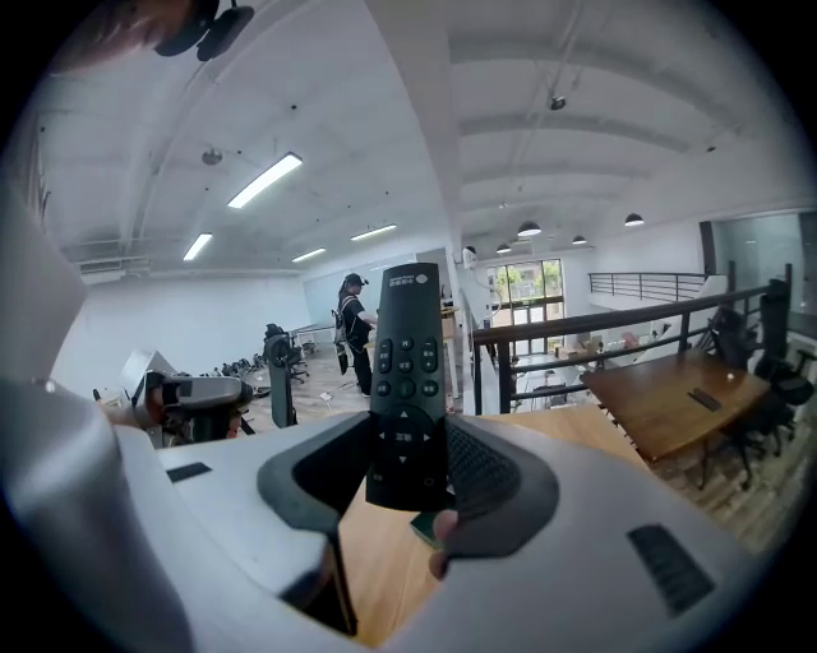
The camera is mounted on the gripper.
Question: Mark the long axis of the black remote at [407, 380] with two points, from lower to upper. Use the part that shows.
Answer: [406, 511] and [409, 263]

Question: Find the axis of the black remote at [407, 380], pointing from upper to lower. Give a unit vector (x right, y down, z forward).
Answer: [-0.01, 0.93, -0.38]

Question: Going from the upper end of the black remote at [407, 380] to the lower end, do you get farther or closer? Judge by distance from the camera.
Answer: closer

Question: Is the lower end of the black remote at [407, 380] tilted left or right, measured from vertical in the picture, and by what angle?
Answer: 0 degrees

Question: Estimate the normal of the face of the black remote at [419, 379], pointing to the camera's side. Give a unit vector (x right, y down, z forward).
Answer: [-0.11, -0.36, -0.92]

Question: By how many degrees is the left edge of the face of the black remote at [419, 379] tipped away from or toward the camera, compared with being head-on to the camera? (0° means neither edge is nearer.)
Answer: away by 3 degrees

